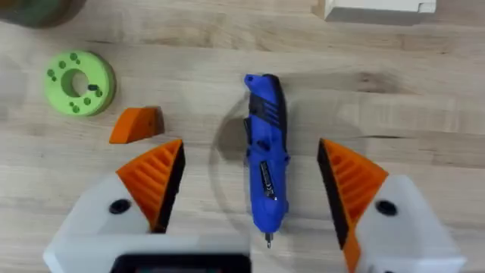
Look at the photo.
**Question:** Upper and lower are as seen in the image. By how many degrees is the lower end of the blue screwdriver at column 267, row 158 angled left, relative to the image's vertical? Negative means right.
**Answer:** -2

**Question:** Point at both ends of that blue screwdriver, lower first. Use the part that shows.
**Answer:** column 270, row 247 and column 265, row 73

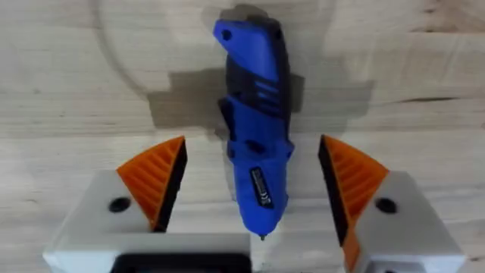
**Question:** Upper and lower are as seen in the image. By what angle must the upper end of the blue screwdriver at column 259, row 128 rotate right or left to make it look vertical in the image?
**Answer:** turn it 3 degrees right

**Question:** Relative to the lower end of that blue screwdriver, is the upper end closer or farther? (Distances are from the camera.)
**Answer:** closer

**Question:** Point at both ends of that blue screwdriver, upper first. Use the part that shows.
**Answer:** column 254, row 16 and column 265, row 239

